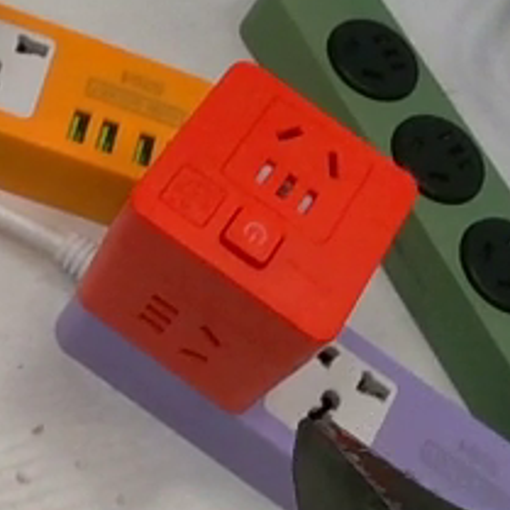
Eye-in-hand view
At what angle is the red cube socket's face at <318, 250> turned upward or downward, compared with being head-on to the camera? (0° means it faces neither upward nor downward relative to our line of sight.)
upward by 29 degrees
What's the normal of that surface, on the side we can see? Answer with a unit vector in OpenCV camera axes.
(0.37, -0.43, -0.82)
